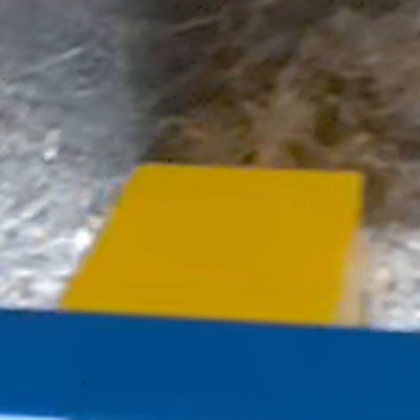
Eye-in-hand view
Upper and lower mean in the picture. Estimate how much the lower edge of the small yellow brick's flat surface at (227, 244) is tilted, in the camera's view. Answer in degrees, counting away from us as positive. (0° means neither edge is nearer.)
-61
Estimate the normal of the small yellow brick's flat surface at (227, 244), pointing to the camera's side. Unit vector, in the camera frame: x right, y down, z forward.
[0.00, -0.89, -0.46]
